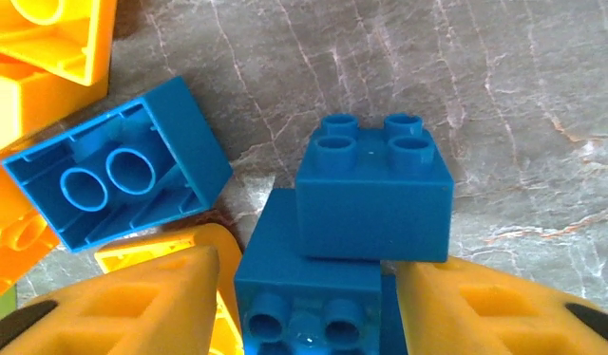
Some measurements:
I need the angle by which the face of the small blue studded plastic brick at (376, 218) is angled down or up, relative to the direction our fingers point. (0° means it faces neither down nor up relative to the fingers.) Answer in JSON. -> {"direction": "up", "degrees": 5}
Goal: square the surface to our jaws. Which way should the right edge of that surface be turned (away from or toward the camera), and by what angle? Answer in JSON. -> {"turn": "away", "degrees": 7}
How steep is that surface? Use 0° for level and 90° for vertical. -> 1 degree.
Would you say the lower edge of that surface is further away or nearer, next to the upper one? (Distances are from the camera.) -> Further away.
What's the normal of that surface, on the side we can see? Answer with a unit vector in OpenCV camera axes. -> (-0.13, 0.48, -0.87)
